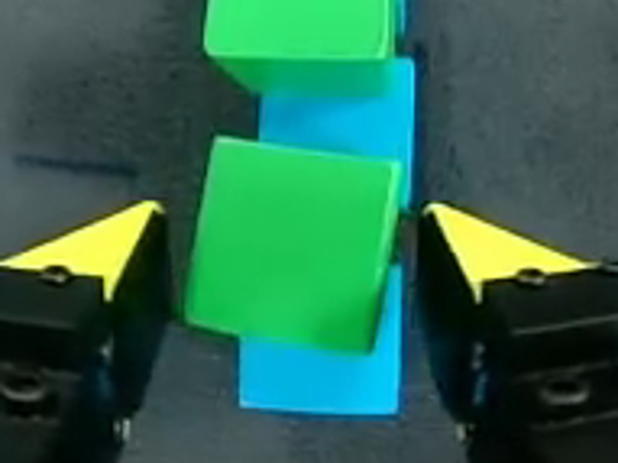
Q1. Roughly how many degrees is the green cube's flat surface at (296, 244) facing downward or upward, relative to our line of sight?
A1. 1° down.

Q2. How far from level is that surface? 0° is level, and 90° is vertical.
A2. 1°.

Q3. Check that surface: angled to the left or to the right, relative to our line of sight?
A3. Left.

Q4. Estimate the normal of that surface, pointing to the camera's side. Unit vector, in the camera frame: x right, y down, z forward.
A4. (-0.14, 0.01, -0.99)

